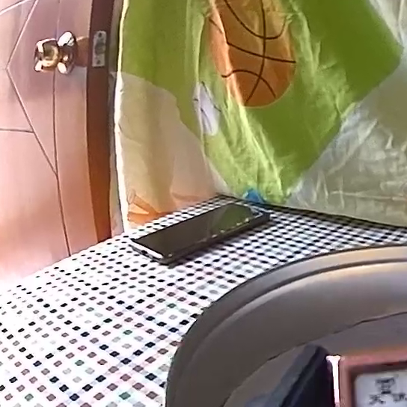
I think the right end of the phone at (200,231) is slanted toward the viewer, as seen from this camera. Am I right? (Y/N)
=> N
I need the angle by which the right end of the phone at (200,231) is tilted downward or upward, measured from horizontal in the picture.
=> 21° up.
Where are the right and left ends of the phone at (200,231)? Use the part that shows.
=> (266,206) and (134,257)
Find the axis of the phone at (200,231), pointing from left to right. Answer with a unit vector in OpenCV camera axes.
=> (0.81, -0.25, 0.53)
